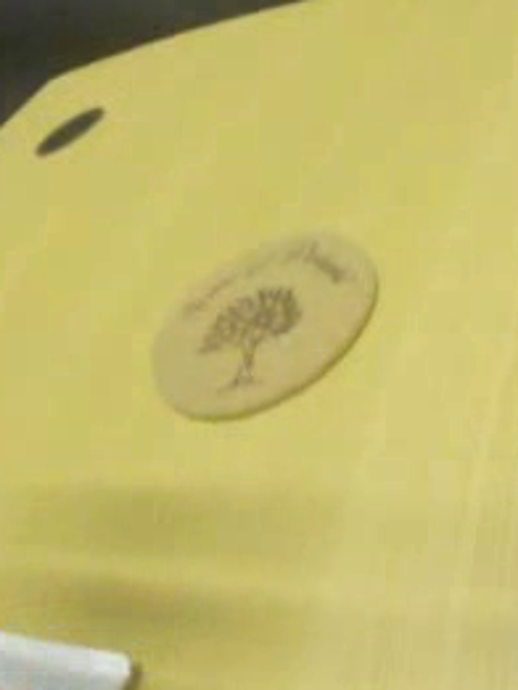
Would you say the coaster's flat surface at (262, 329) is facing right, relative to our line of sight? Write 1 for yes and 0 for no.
0
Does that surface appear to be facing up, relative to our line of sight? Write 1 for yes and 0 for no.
1
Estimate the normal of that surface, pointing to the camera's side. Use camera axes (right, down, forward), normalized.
(-0.45, -0.65, -0.61)
